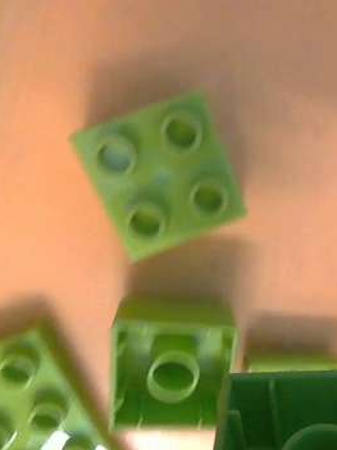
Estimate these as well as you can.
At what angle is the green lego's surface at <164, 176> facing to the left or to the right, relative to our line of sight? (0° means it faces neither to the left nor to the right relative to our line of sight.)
2 degrees left
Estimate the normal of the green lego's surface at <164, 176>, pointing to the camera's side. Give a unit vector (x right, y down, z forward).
x=-0.03, y=0.16, z=-0.99
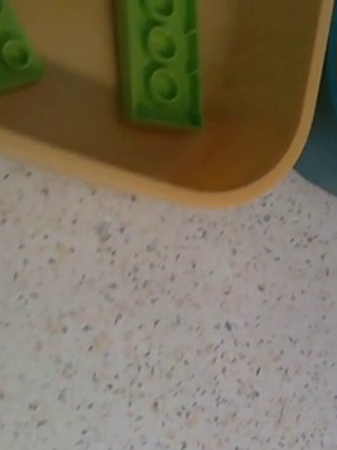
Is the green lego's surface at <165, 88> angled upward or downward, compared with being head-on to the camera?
up
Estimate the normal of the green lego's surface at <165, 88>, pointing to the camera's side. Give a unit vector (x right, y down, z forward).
x=0.37, y=-0.11, z=-0.92
